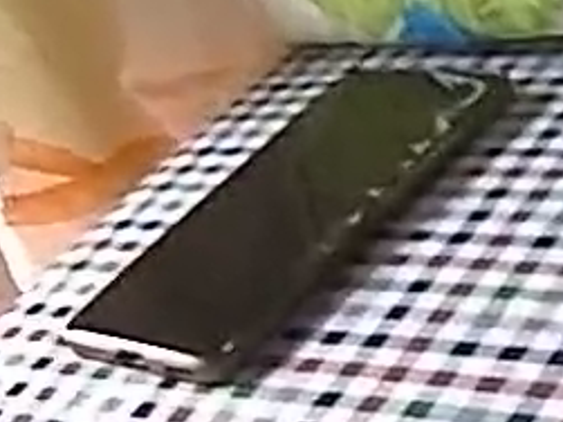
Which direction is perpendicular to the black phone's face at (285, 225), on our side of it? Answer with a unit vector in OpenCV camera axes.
[-0.34, -0.83, -0.44]
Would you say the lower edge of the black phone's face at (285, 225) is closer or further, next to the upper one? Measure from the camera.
closer
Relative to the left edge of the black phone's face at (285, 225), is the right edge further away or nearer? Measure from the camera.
nearer
